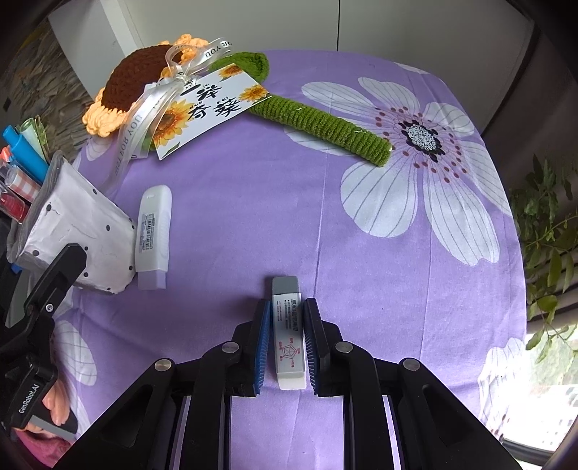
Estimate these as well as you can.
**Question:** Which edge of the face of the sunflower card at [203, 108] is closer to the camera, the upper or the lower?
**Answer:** lower

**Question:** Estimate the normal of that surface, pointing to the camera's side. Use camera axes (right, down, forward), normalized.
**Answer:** [-0.04, -0.25, -0.97]

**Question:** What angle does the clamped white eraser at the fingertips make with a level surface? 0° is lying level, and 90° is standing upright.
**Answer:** 1°

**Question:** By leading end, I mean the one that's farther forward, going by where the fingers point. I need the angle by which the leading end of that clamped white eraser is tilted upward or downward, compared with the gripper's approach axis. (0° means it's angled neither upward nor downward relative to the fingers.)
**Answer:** 57° up

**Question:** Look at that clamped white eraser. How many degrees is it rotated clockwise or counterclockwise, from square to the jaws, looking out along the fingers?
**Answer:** 3° CCW

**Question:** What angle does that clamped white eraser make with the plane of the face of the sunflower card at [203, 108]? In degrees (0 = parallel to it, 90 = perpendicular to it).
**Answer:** 7°

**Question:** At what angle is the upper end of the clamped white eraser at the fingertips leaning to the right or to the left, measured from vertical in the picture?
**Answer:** 2° left

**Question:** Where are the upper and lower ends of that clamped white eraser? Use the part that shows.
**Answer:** [285, 276] and [290, 389]

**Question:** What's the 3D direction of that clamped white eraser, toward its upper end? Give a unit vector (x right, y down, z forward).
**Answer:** [-0.04, -0.93, 0.37]

